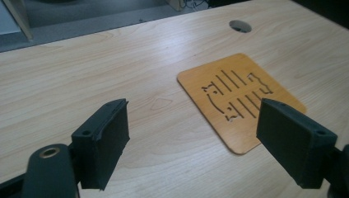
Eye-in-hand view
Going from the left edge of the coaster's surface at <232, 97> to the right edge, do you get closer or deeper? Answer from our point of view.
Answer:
Deeper.
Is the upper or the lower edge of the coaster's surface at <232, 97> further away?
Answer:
Upper.
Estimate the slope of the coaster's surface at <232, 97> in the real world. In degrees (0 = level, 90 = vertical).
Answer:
0°.
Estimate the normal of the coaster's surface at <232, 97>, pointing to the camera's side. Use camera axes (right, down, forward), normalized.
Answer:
x=0.10, y=-0.61, z=-0.79
